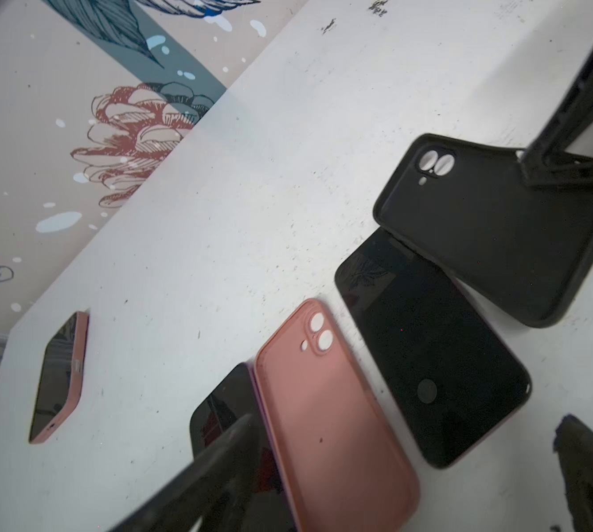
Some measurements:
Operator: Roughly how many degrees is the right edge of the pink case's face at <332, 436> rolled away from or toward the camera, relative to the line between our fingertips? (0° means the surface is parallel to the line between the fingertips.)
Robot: Toward the camera by 26°
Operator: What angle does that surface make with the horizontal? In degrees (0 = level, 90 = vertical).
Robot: 0°
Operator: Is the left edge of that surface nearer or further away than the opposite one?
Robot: Further away
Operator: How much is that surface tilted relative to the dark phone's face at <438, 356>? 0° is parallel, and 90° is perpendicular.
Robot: 1°
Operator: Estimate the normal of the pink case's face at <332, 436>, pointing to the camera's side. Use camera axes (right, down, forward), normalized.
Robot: [-0.69, -0.39, -0.61]
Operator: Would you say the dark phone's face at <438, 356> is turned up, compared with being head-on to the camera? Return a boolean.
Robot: True
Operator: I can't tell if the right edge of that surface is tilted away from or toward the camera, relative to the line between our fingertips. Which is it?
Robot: Toward the camera
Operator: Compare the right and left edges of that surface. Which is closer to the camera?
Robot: The right edge
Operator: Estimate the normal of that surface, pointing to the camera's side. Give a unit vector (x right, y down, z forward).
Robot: [-0.69, -0.38, -0.62]
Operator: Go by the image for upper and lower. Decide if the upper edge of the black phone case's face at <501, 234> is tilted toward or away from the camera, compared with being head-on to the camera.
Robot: Away from the camera
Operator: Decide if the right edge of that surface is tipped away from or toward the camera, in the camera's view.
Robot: Toward the camera
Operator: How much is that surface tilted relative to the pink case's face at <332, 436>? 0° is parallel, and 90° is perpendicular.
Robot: 18°
